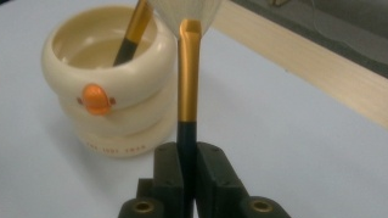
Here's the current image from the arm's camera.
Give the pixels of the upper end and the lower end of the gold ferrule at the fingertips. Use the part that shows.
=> (189,19) and (188,121)
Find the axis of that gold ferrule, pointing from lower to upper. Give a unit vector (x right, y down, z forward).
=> x=0.01, y=-1.00, z=0.01
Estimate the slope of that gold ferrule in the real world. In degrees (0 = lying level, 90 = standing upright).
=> 41°
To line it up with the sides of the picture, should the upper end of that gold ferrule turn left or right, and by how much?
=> turn it left by 1°
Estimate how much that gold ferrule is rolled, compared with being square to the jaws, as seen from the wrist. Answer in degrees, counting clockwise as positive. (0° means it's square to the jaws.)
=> 0
